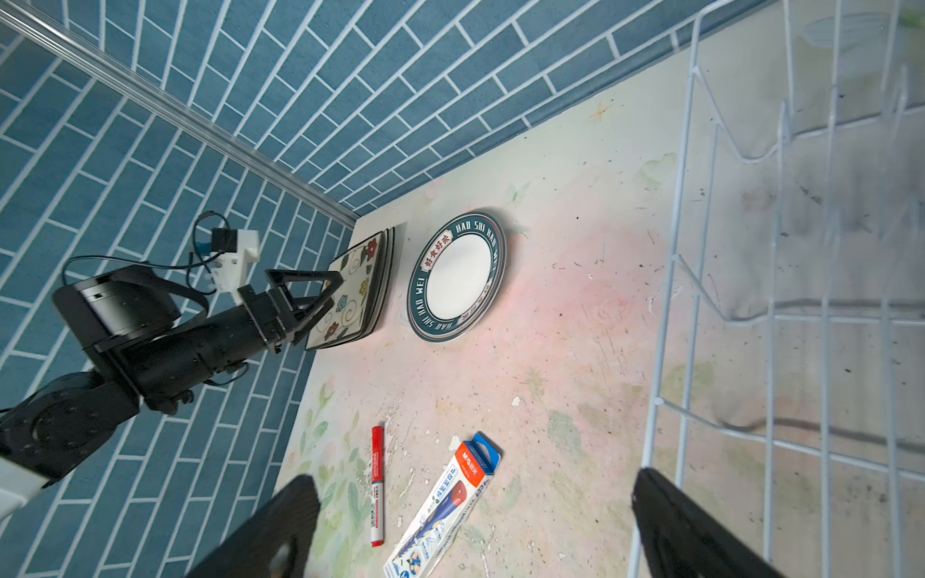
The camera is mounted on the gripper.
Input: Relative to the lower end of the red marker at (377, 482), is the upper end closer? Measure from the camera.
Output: no
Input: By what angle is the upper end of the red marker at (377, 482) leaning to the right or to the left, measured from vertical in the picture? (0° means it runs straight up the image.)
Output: 0°
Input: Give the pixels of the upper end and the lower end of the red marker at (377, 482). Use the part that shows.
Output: (378, 425) and (377, 546)
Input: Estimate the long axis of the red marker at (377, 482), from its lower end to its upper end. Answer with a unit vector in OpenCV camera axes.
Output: (-0.14, -0.78, 0.61)
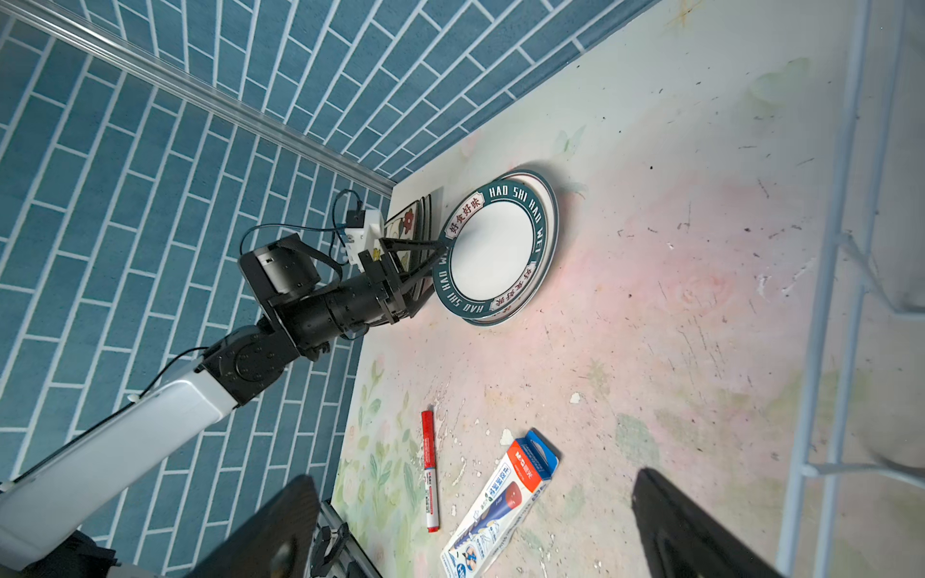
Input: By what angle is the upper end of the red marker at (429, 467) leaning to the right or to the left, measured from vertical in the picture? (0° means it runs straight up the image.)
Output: 2° left
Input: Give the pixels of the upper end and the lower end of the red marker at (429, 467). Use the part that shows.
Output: (427, 410) and (432, 532)
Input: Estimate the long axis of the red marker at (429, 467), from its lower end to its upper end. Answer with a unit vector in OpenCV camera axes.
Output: (-0.09, -0.85, 0.51)
